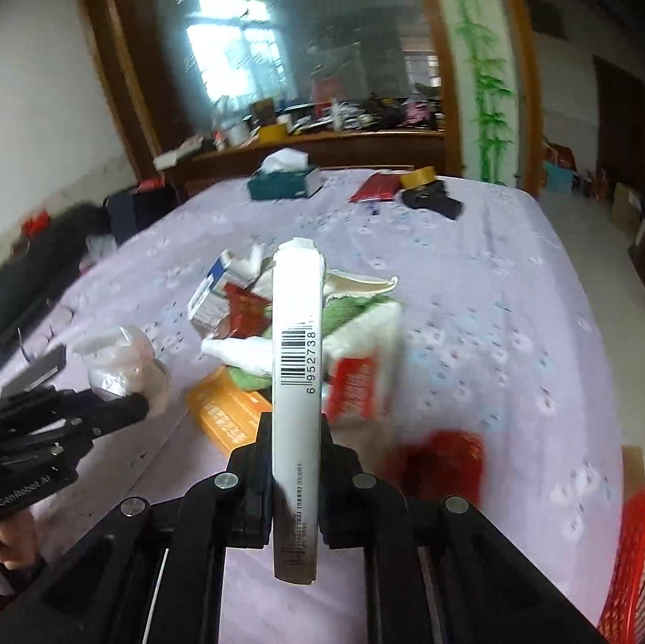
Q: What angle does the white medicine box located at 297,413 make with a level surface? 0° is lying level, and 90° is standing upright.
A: 43 deg
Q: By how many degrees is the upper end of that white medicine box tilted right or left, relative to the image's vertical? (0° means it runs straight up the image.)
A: 0 deg
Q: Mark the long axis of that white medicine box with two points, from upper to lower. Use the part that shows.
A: 295,238 and 297,585
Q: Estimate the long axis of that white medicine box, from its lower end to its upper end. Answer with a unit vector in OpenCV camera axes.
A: [-0.01, -1.00, 0.08]
